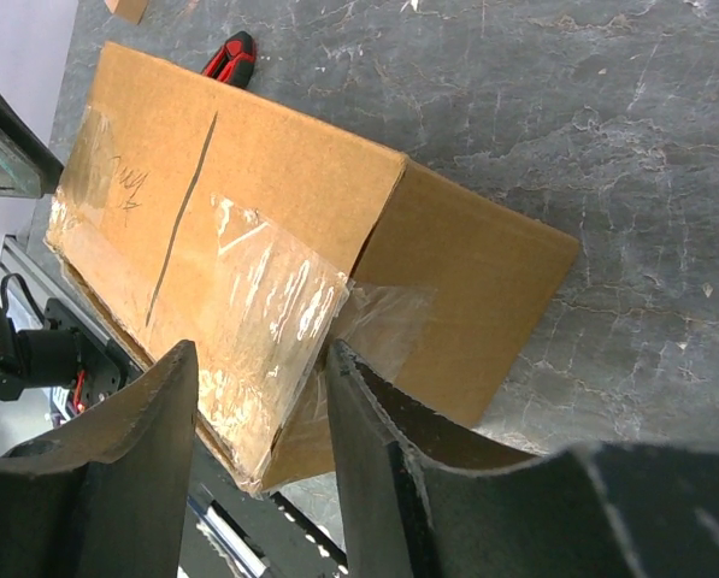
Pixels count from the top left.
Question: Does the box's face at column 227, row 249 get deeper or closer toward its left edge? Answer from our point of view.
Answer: deeper

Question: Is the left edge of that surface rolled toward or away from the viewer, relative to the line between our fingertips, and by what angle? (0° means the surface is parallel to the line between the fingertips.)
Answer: away by 45 degrees

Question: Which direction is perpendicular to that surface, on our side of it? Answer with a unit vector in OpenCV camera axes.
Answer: (-0.58, -0.06, -0.81)

